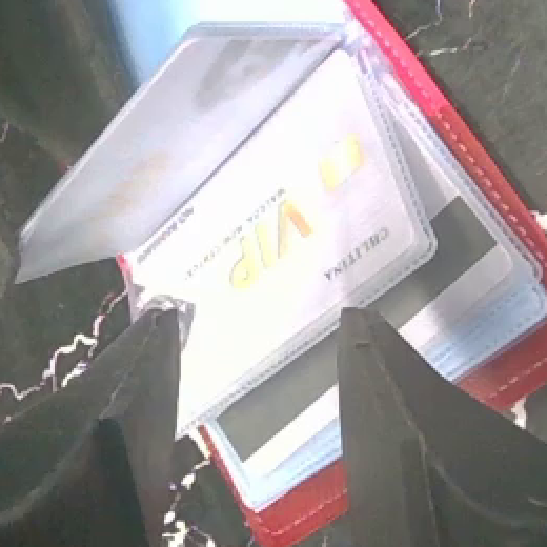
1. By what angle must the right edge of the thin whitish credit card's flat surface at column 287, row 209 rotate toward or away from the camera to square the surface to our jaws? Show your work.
Normal (right, down, forward): (-0.73, -0.05, -0.68)
Line between the fingertips: (1.00, -0.01, 0.02)
Result: turn it away from the camera by 48 degrees
